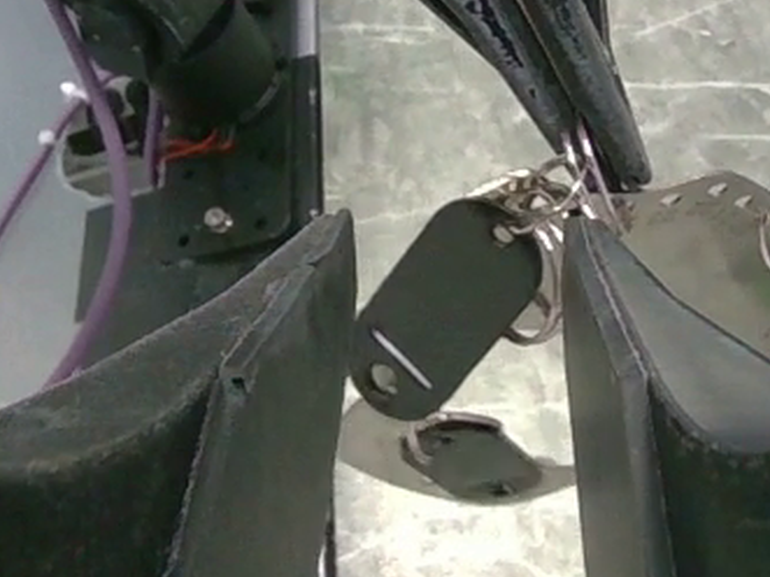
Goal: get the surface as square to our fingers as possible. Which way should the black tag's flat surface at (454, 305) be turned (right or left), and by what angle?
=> Turn it right by 1°
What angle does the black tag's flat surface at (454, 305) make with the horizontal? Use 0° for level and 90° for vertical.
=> 47°
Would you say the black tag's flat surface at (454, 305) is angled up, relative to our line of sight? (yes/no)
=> No
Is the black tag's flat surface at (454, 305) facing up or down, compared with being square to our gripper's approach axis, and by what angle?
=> Up by 41°
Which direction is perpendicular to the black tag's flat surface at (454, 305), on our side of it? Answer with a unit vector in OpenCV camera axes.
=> (-0.12, 0.33, -0.94)
